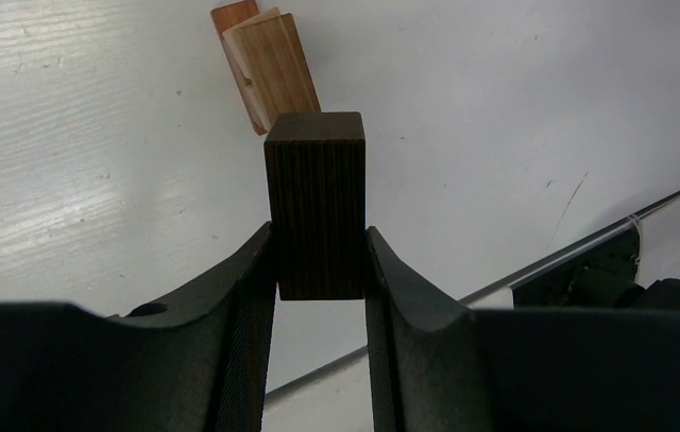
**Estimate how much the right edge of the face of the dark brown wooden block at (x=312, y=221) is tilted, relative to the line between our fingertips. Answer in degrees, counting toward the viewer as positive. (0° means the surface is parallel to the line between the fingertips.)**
-5

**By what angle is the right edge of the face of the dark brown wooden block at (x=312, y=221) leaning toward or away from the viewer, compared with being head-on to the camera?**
1 degree away from the viewer.

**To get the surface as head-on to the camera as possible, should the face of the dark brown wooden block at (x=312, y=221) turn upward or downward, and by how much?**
Turn it 29 degrees upward.

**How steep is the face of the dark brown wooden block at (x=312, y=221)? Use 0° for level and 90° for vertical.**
18 degrees.

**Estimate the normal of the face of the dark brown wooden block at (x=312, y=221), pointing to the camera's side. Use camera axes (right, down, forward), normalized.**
x=0.08, y=0.48, z=-0.88

